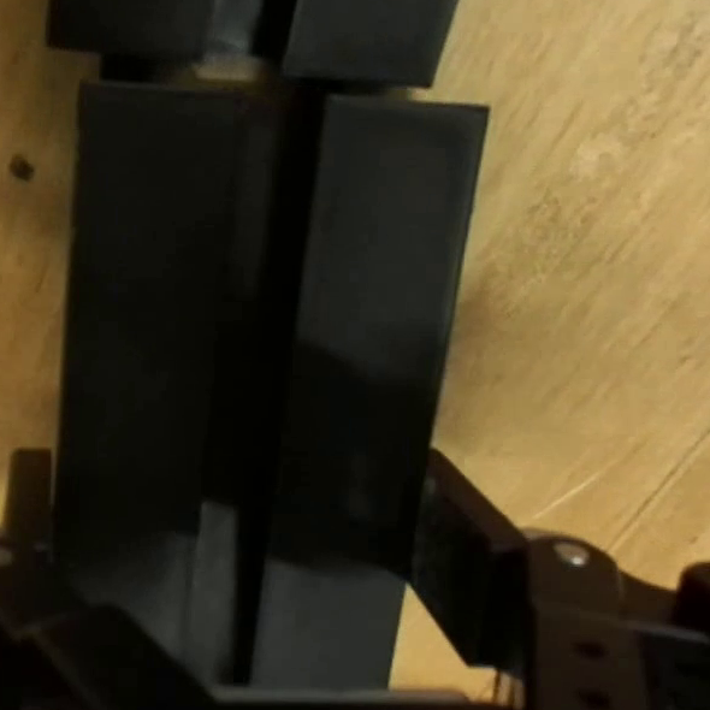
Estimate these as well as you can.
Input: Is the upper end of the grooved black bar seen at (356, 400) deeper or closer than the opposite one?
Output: Closer
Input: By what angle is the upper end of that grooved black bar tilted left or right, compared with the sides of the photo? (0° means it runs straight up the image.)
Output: Right by 8°
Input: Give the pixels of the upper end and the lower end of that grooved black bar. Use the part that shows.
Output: (398, 98) and (314, 699)
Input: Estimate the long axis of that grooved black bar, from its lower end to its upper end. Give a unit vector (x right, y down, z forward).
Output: x=0.12, y=-0.96, z=-0.26
